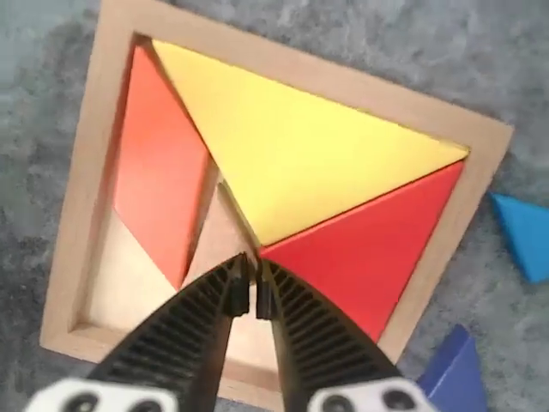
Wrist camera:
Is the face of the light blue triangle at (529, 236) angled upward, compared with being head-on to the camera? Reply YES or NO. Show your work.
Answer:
Normal (right, down, forward): (-0.06, 0.32, -0.95)
Result: NO
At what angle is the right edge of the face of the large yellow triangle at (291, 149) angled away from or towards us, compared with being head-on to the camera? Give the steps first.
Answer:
Normal (right, down, forward): (-0.05, 0.24, -0.97)
Result: 1 degree towards
